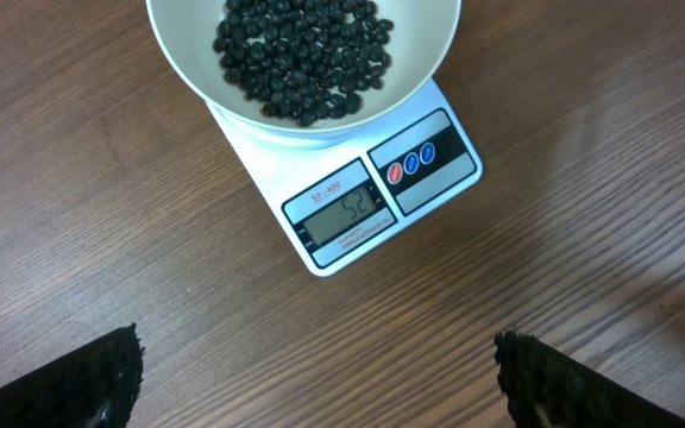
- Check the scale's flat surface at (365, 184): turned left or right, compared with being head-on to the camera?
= Right
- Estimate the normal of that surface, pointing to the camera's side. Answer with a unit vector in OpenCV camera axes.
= (0.14, 0.03, -0.99)
